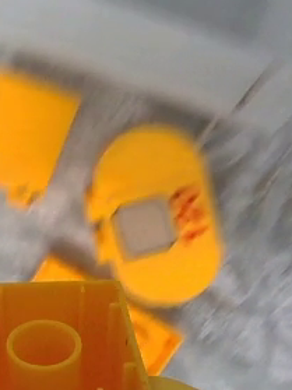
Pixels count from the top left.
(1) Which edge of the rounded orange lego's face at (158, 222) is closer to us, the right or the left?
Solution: The left edge.
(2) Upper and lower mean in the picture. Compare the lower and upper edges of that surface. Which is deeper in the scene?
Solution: The lower edge.
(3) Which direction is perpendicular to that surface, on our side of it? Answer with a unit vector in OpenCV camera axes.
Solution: x=0.13, y=0.14, z=-0.98
